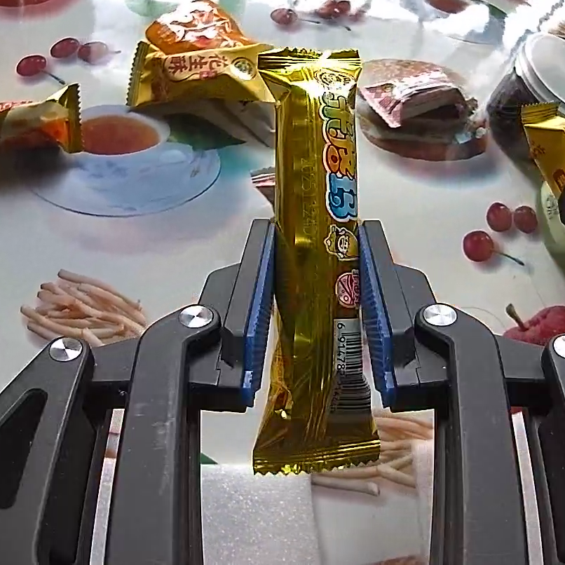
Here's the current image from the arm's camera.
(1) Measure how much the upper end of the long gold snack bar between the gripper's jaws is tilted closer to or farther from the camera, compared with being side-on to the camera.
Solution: 6 degrees farther from the camera.
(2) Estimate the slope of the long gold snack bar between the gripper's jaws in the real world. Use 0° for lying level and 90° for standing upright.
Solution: 13 degrees.
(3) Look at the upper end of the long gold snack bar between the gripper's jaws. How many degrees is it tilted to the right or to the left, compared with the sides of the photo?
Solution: 0 degrees.
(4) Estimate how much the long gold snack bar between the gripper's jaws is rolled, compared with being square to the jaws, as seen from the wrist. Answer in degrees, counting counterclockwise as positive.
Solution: -1
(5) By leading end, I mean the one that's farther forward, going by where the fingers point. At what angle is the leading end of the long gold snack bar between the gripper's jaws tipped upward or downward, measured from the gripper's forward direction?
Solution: 51 degrees upward.
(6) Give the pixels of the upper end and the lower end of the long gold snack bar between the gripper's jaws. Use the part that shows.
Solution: (x=318, y=49) and (x=315, y=475)
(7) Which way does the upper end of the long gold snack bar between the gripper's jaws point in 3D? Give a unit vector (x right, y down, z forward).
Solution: (0.02, -1.00, 0.04)
